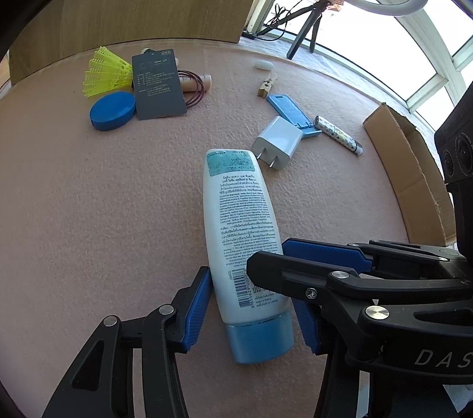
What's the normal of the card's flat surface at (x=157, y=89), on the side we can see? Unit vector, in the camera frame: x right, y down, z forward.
[0.28, 0.01, -0.96]

